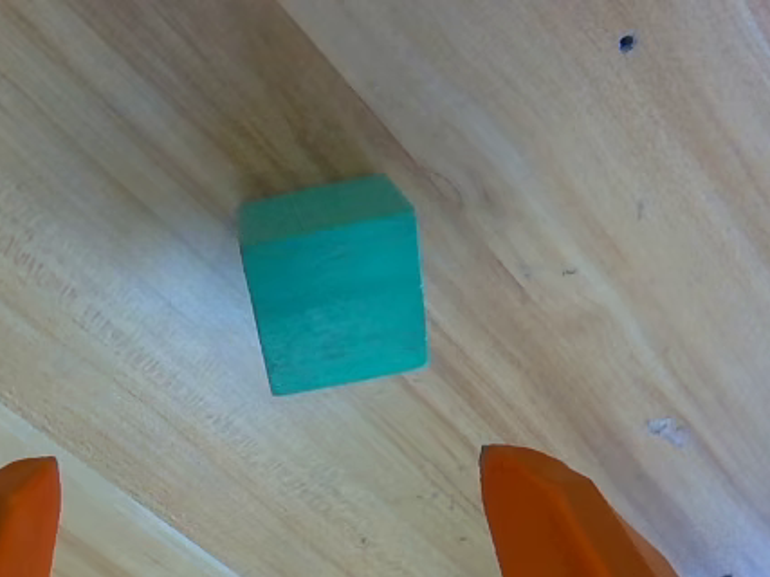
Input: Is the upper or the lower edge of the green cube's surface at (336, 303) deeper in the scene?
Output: lower
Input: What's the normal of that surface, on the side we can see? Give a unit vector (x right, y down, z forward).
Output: [0.18, 0.38, -0.91]
